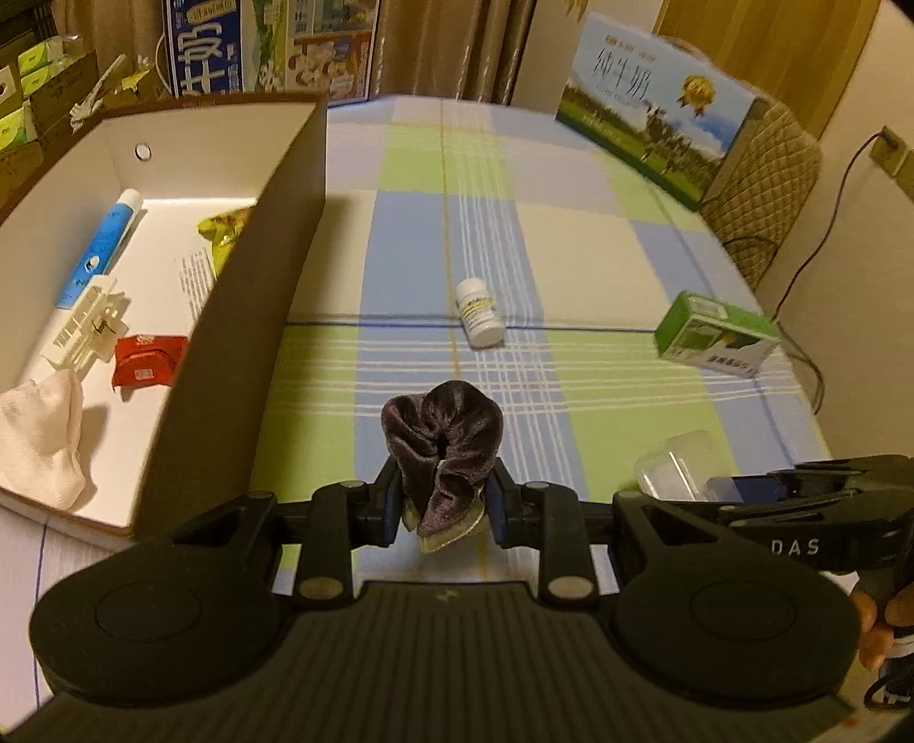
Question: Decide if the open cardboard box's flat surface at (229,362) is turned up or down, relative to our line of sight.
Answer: down

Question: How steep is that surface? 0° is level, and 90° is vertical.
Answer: 88°

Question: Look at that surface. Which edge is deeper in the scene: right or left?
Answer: the right edge

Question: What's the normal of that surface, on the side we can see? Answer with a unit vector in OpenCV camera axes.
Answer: (0.98, 0.10, 0.18)

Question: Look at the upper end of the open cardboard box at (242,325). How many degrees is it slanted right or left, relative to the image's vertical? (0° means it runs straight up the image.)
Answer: right by 19°

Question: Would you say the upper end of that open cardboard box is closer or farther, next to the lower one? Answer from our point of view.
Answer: farther

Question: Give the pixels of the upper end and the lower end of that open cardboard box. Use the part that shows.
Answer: (342,107) and (184,556)

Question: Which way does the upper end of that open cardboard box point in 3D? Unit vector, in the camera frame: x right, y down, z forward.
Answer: (-0.02, -0.83, 0.56)

